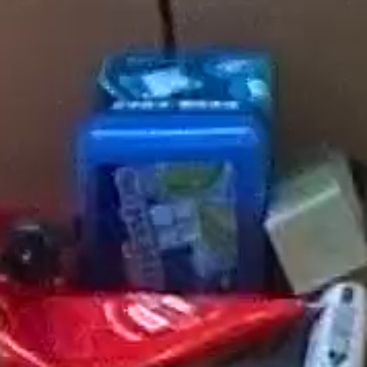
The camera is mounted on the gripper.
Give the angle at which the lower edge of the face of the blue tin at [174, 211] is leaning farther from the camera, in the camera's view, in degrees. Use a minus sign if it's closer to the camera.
24

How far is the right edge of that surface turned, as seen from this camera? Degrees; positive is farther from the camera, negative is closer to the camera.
-4

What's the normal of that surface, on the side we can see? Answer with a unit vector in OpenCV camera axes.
(-0.06, 0.39, -0.92)

